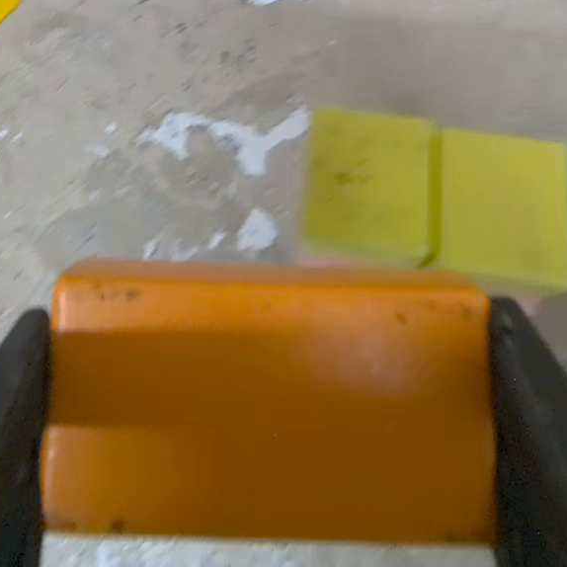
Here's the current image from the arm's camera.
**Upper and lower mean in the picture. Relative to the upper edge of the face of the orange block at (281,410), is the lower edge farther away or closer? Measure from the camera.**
Farther away.

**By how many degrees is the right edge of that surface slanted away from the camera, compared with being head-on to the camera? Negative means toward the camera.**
1

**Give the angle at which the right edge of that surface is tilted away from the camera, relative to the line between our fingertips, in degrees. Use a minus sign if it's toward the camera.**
-2

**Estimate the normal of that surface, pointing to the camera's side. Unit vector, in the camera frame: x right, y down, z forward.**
(0.03, 0.21, -0.98)

